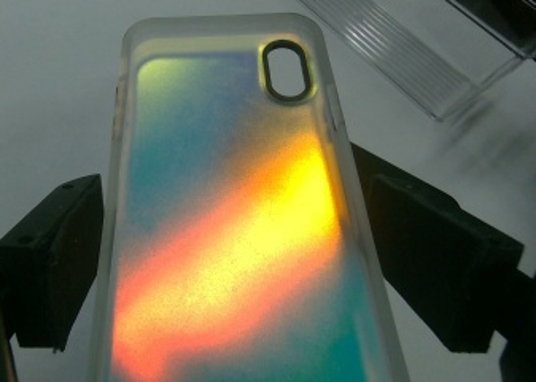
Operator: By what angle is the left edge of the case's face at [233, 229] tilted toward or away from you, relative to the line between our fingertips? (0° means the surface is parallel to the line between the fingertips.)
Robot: away from me by 2 degrees
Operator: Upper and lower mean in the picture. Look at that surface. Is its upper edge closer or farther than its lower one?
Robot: farther
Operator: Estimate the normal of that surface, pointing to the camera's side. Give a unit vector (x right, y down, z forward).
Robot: [0.15, -0.45, -0.88]
